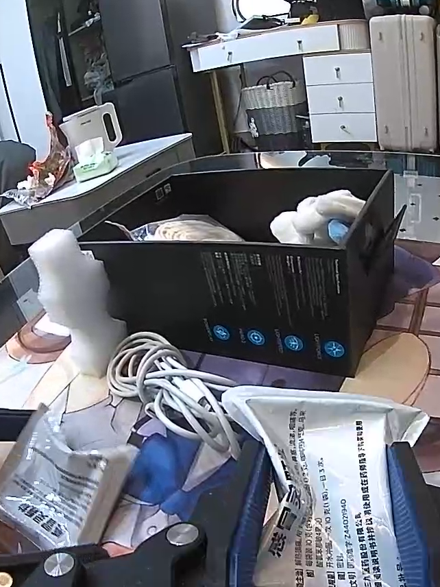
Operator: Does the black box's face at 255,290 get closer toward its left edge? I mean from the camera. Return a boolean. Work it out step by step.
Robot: Normal (right, down, forward): x=-0.48, y=0.54, z=-0.69
Result: False
